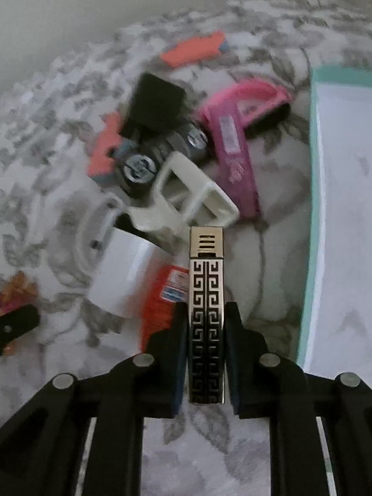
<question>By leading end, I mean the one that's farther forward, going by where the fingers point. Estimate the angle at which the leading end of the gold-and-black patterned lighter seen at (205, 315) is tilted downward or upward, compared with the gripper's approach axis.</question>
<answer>upward by 55 deg</answer>
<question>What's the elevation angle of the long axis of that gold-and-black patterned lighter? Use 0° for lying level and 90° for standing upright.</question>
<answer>0 deg</answer>
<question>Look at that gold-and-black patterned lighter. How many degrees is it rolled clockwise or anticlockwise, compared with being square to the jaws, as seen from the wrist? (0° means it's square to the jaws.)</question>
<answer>anticlockwise by 1 deg</answer>
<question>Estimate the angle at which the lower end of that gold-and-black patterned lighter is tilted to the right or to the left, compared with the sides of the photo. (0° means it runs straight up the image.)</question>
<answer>to the right by 1 deg</answer>
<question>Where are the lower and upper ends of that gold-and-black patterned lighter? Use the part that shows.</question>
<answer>(207, 403) and (203, 226)</answer>
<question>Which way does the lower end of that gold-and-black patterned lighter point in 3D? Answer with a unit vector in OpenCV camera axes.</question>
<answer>x=0.00, y=0.95, z=-0.32</answer>
